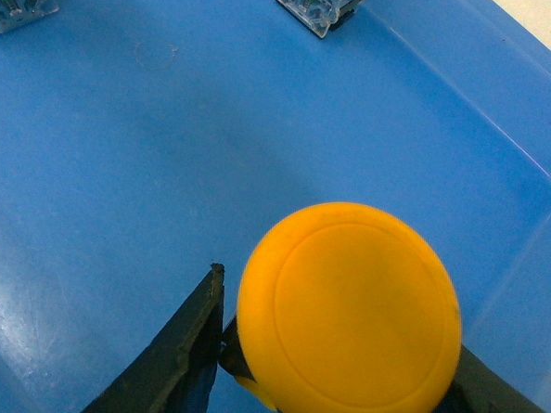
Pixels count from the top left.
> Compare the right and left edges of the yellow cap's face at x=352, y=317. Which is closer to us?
the left edge
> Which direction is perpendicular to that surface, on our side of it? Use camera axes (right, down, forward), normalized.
x=0.09, y=-0.32, z=-0.94
